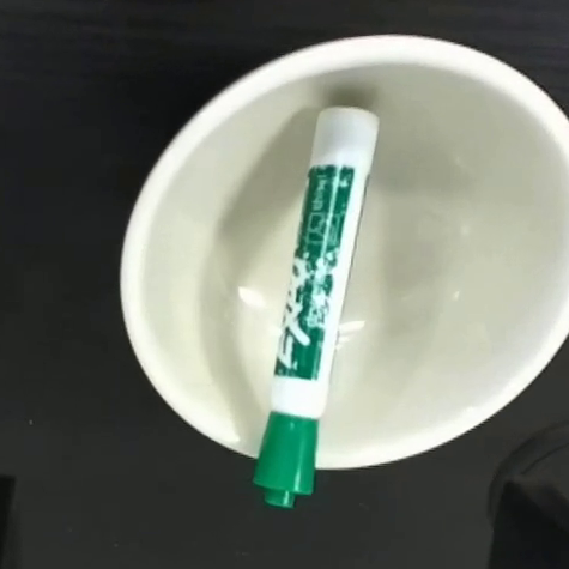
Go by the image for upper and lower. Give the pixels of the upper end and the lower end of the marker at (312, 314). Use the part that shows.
(348, 108) and (278, 507)
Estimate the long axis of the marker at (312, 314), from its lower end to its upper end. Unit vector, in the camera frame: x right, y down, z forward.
x=0.15, y=-0.99, z=0.04
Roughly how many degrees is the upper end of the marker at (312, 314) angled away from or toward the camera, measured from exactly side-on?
1° away from the camera
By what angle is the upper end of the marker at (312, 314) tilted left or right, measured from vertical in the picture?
10° right
